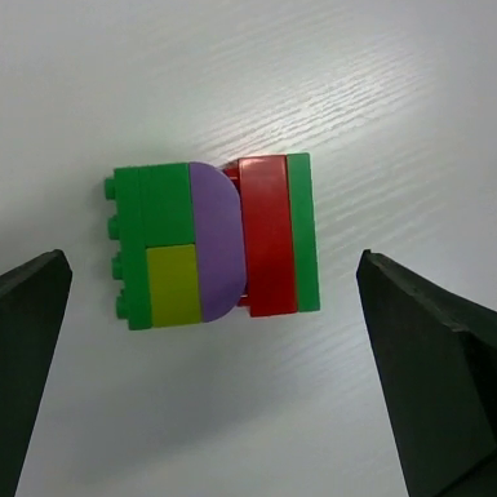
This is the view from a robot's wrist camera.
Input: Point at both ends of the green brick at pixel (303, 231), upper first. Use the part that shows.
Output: (297, 153) and (310, 311)
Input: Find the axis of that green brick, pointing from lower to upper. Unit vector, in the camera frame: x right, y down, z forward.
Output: x=-0.09, y=-0.99, z=-0.14
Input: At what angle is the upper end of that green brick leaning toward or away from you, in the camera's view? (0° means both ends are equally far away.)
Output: Toward me by 7°
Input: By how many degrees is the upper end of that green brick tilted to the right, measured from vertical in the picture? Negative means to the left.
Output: -5
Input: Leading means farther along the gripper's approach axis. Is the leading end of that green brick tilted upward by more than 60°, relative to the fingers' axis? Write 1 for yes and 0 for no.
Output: 0
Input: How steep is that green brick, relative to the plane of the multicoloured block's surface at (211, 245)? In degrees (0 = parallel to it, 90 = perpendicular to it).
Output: 0°
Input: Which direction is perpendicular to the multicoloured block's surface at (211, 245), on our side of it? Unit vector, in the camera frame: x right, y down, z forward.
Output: x=0.13, y=0.13, z=-0.98
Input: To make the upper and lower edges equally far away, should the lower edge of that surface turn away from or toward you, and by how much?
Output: Turn it toward me by 7°
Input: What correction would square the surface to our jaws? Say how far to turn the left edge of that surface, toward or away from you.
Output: Turn it away from me by 6°
